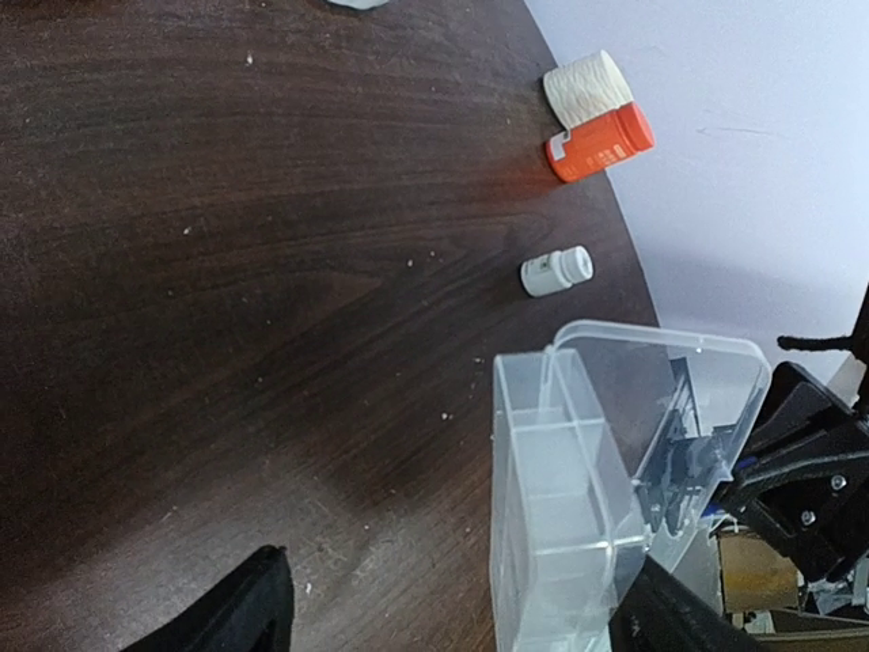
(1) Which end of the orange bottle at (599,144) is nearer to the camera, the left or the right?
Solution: The right end.
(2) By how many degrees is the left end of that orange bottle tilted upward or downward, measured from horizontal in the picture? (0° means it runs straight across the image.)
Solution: Downward by 25 degrees.
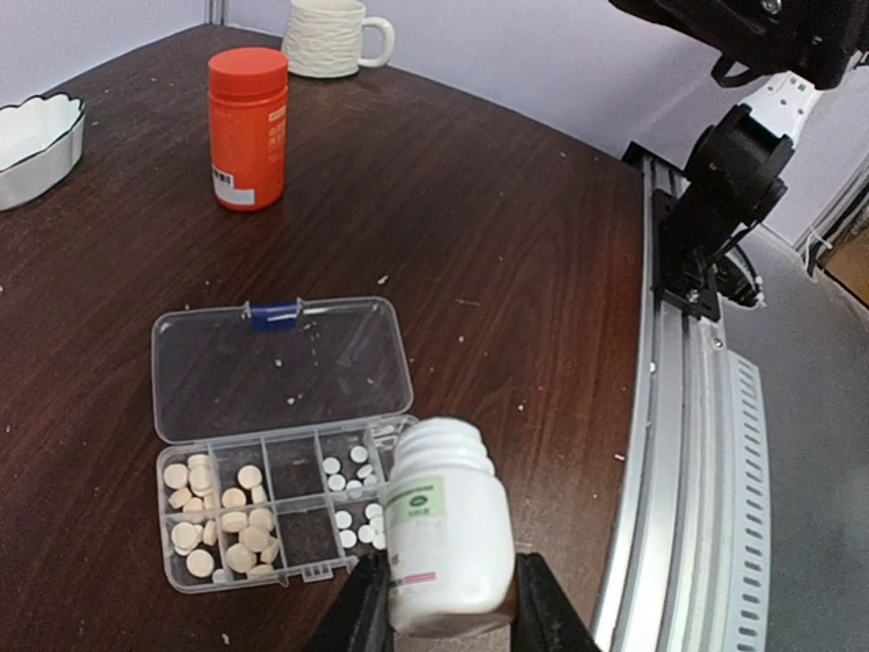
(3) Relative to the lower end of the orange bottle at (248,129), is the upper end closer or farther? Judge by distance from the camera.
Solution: Closer.
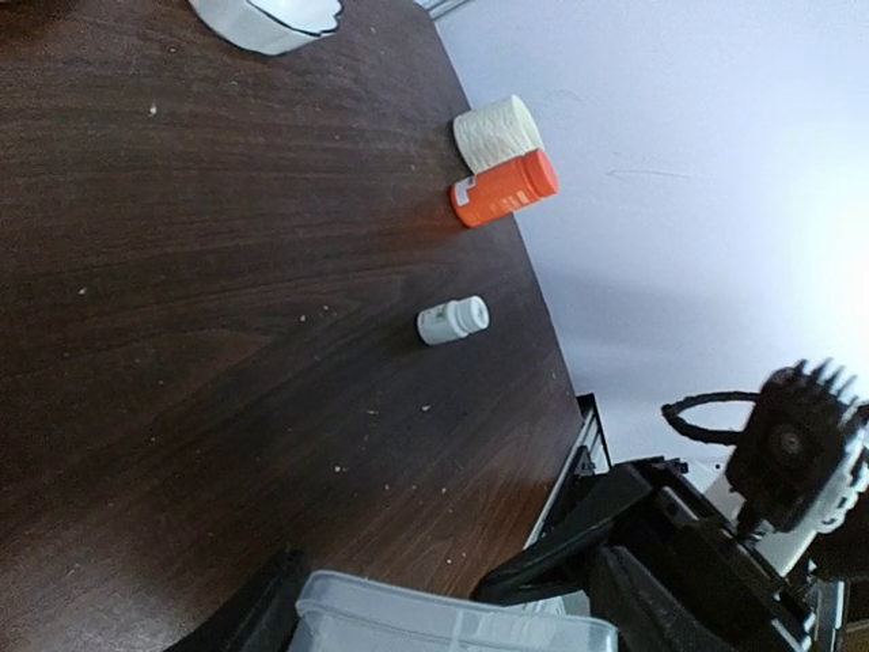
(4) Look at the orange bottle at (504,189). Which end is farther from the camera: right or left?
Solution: The left end.
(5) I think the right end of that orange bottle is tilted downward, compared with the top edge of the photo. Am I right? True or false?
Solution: False.
